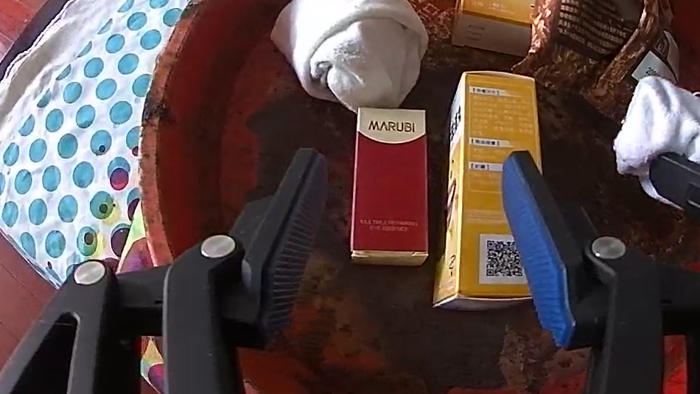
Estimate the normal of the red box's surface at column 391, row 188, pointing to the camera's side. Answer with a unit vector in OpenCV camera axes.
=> (-0.01, -0.27, -0.96)
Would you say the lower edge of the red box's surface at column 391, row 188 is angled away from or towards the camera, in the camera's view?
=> towards
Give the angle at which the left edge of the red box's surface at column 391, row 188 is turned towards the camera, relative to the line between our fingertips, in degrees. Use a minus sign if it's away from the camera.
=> 6
